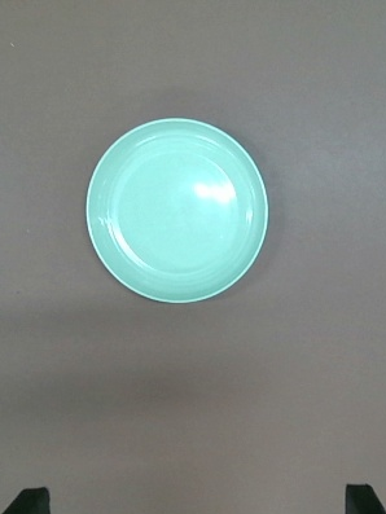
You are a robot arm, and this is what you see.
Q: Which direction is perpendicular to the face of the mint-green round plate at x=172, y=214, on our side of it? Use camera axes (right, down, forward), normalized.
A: x=-0.08, y=0.06, z=-0.99
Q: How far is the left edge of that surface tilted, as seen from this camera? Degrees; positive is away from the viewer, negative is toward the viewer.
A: 7
